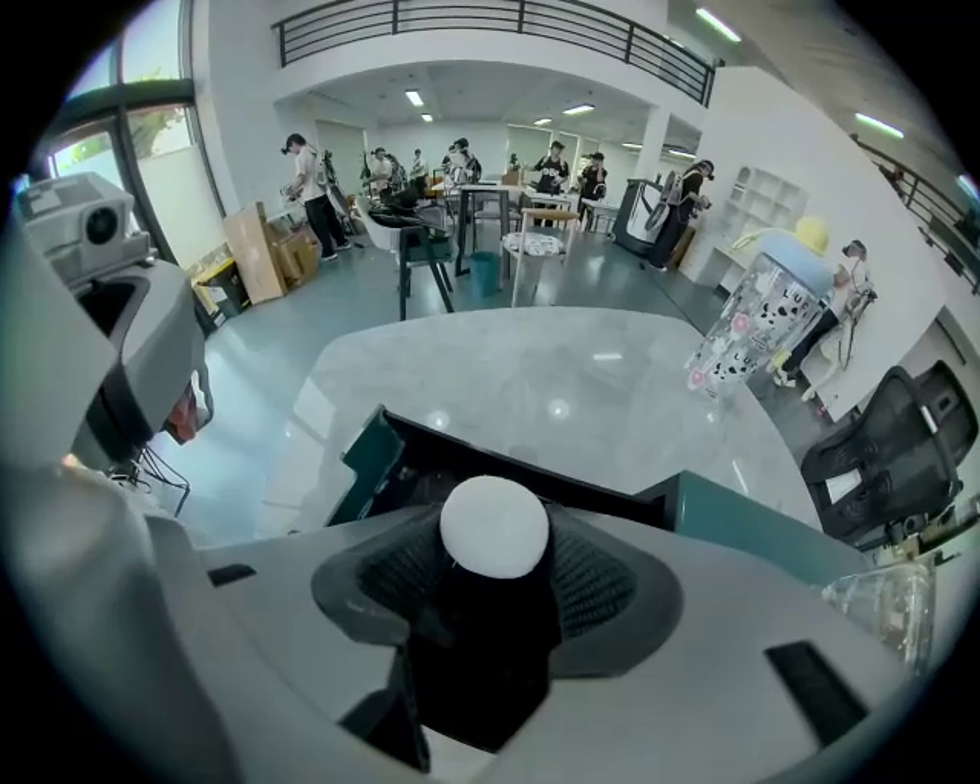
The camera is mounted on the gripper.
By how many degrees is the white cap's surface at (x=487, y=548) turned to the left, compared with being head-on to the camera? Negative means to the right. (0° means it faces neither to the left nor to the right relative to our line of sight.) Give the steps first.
Normal (right, down, forward): (-0.13, -0.41, -0.90)
Result: 8
